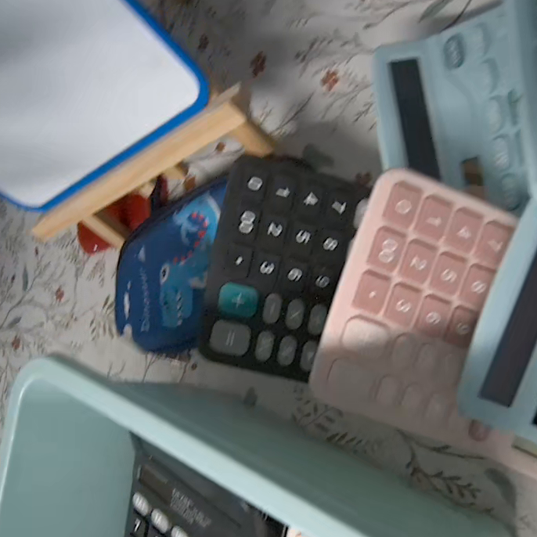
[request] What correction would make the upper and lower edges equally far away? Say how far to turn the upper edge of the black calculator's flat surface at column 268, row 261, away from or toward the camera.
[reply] 0 degrees.
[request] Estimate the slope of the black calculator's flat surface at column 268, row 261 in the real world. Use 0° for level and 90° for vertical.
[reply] 40 degrees.
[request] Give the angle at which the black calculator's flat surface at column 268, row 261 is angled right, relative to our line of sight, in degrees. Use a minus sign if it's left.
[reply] 0
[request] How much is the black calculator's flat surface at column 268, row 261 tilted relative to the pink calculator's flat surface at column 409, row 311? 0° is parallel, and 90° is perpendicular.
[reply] 4 degrees.
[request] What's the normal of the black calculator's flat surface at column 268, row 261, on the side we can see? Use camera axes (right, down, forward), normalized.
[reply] [-0.01, 0.02, -1.00]
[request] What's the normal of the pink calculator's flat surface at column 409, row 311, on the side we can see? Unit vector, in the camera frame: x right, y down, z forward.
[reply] [-0.06, 0.07, -1.00]
